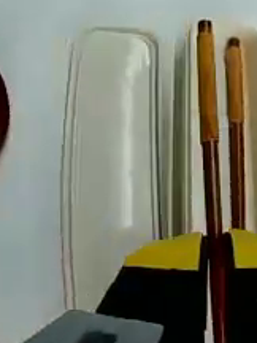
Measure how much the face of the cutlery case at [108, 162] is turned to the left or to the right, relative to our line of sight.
3 deg to the right
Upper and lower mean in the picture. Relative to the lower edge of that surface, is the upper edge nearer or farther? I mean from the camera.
farther
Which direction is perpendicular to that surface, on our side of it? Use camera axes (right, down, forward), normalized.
x=0.10, y=-0.15, z=-0.98
